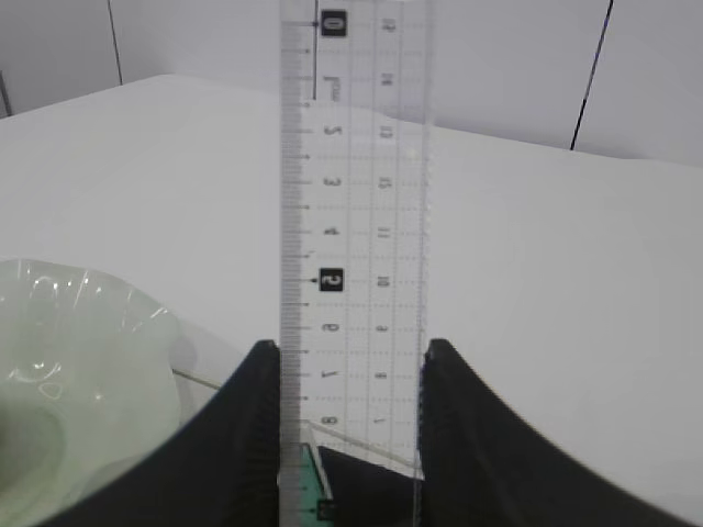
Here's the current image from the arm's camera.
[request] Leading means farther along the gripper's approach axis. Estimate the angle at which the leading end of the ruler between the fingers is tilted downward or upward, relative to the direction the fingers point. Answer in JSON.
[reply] {"direction": "up", "degrees": 69}
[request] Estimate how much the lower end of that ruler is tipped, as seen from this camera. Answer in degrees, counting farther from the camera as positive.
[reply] 6
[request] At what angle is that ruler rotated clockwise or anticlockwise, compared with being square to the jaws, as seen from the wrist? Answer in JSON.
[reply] {"direction": "none", "degrees": 0}
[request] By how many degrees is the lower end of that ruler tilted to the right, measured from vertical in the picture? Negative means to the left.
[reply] 0
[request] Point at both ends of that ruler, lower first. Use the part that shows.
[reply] (353, 526) and (350, 0)
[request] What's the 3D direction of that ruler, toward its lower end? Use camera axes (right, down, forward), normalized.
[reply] [0.01, 1.00, 0.10]
